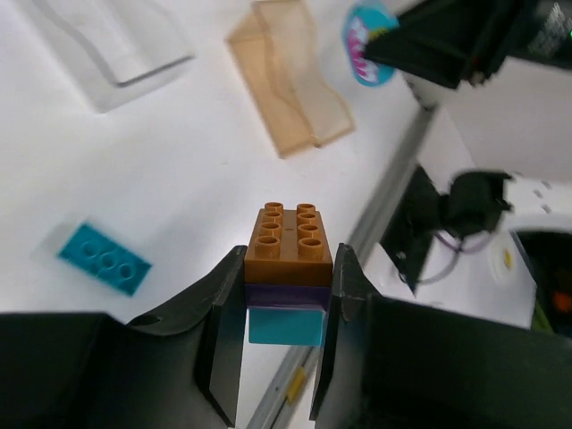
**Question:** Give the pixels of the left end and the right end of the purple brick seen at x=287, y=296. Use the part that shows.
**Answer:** x=245, y=295 and x=330, y=297

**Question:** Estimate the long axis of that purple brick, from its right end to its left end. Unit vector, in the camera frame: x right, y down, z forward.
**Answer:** [-1.00, -0.02, -0.01]

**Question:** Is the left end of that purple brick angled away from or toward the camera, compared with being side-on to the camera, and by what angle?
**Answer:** 1° toward

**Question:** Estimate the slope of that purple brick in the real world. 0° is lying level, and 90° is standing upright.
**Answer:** 39°

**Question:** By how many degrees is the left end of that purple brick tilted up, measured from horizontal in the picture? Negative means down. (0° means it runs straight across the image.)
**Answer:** 1

